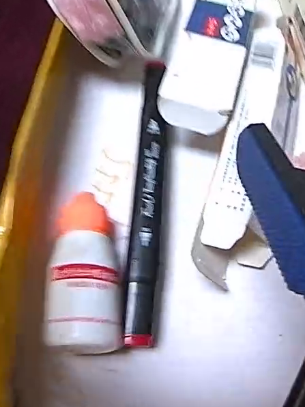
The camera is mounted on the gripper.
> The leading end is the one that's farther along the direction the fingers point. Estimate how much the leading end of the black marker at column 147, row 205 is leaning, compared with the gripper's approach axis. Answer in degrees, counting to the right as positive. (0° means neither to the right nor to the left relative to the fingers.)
6
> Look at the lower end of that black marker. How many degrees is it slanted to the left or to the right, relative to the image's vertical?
left by 4°
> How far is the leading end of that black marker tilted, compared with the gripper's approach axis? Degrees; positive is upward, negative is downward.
29
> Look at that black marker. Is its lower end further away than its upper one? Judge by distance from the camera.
no
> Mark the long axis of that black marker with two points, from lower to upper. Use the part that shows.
column 136, row 347 and column 154, row 61
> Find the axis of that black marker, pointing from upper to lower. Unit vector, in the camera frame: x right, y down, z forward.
[-0.04, 0.94, -0.35]
